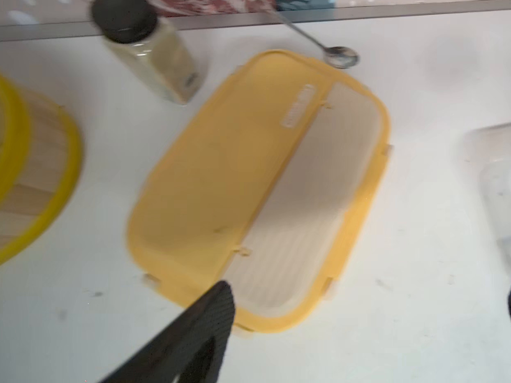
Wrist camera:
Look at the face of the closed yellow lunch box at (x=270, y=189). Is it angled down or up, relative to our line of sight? up
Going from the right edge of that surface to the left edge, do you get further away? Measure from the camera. yes
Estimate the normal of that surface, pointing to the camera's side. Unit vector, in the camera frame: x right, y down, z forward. x=-0.19, y=-0.21, z=-0.96
